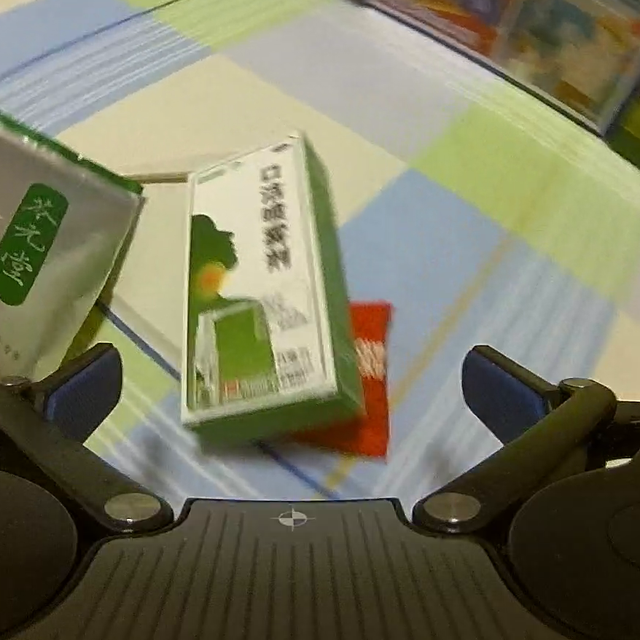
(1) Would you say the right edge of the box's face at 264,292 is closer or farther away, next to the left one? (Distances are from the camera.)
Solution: Closer.
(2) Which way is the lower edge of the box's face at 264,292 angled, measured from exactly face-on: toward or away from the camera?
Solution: Toward the camera.
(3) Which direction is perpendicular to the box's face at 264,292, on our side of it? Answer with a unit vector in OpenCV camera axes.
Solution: x=-0.36, y=-0.42, z=-0.83
